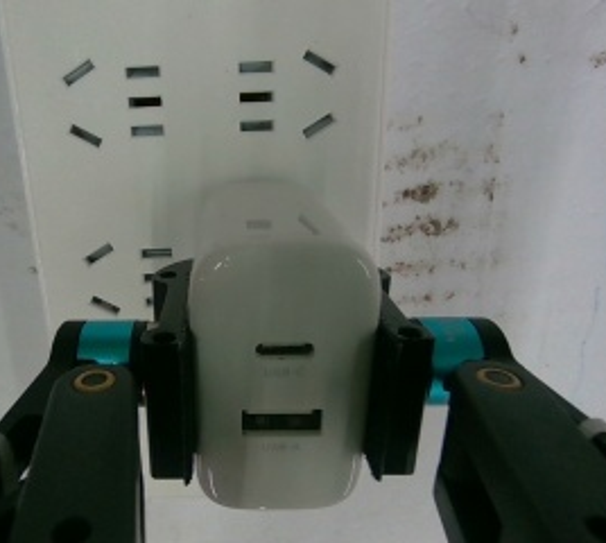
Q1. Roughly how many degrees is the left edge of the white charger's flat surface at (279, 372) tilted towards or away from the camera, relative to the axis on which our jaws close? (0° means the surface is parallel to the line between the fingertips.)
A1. 0 degrees

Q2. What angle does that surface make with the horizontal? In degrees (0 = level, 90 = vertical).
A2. 1 degree

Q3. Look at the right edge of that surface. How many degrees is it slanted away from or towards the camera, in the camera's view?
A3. away from the camera by 8 degrees

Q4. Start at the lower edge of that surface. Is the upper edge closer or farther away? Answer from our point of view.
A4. closer

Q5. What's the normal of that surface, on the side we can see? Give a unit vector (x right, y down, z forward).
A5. [0.17, 0.31, -0.94]

